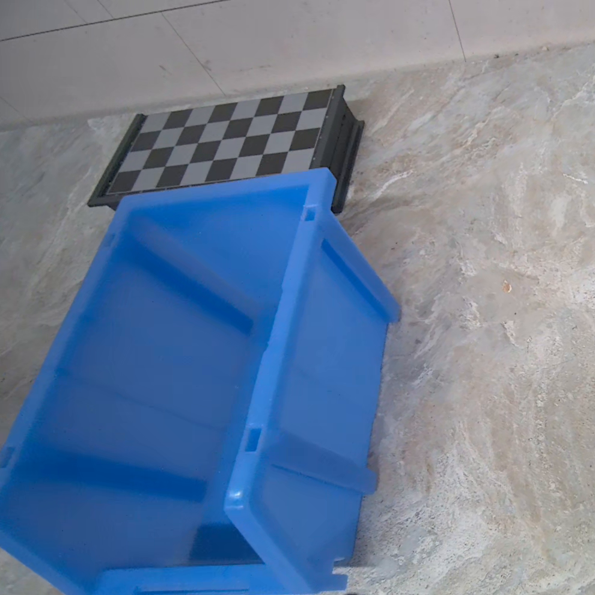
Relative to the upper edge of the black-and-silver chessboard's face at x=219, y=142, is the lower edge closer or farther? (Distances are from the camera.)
closer

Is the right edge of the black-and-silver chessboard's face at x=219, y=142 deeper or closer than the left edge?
closer

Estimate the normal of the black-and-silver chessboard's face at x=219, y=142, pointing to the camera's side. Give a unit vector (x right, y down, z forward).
[-0.56, -0.53, -0.63]

